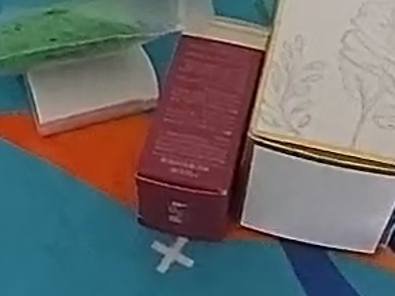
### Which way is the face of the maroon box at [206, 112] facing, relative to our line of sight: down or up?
Up.

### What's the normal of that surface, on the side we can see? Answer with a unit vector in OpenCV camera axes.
x=-0.01, y=-0.58, z=-0.81

